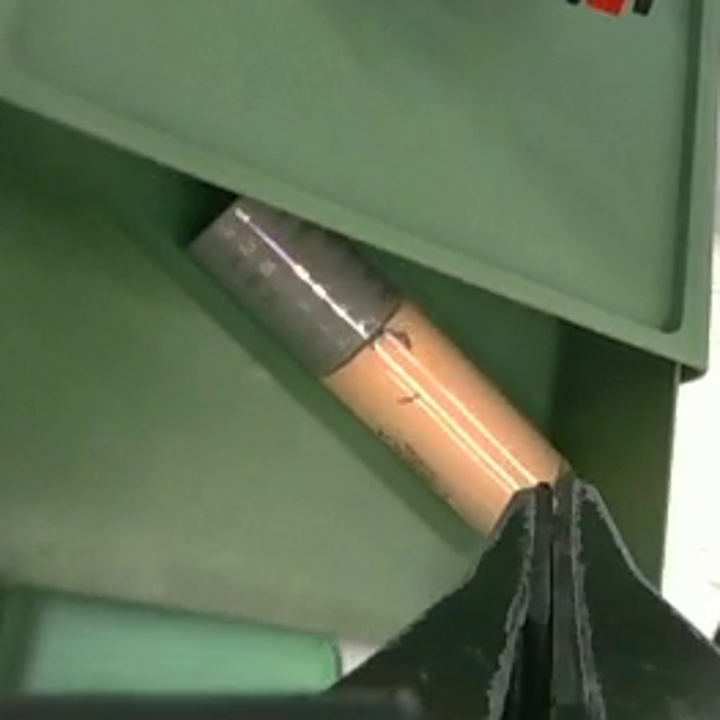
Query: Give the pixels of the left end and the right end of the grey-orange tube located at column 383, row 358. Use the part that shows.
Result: column 229, row 208 and column 531, row 503
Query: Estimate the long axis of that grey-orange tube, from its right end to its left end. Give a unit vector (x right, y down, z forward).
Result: (-0.68, -0.67, -0.28)
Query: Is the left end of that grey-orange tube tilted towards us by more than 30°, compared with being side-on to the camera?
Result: No.
